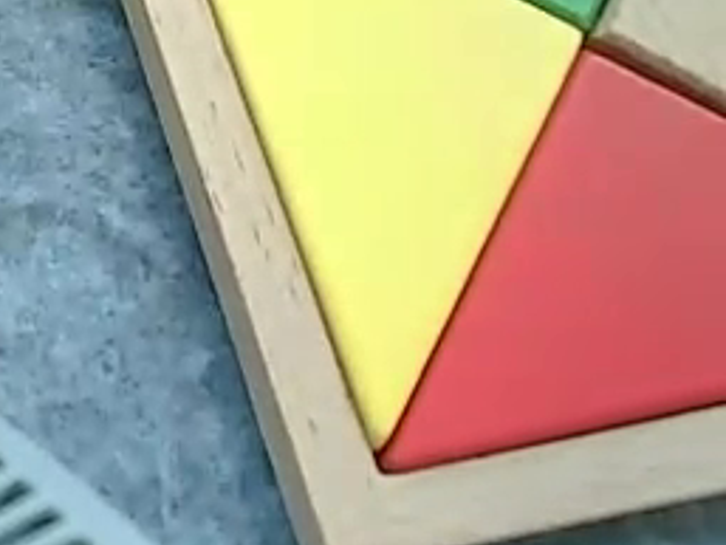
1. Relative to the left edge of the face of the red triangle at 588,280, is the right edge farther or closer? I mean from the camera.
Farther.
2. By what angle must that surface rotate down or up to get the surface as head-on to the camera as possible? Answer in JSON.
{"turn": "down", "degrees": 20}
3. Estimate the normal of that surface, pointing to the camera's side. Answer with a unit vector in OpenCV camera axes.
x=0.36, y=-0.30, z=-0.88
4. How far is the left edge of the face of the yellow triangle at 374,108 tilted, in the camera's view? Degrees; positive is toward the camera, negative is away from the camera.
22
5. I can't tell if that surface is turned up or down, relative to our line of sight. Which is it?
Up.
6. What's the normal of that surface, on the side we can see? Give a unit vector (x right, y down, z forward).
x=0.34, y=-0.31, z=-0.89
